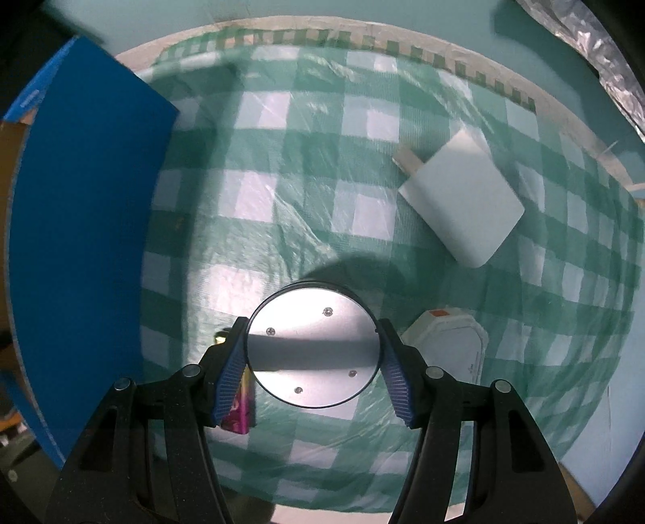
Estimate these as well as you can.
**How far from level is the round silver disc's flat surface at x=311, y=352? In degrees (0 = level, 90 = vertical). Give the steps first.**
Normal (right, down, forward): x=0.01, y=0.03, z=-1.00
Up: x=-0.06, y=0.06, z=-1.00
Result: 4 deg

